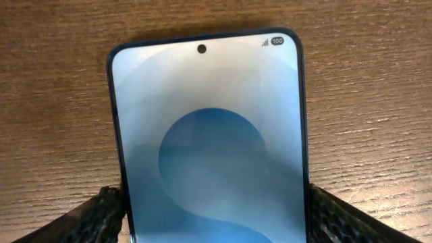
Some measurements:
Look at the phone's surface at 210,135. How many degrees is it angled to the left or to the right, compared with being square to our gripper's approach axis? 1° left
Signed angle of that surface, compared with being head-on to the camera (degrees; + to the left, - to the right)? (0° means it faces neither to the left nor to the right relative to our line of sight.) 2
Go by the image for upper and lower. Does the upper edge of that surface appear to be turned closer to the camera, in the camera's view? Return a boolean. True
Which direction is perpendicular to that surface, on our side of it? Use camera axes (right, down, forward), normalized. [-0.01, 0.17, -0.98]
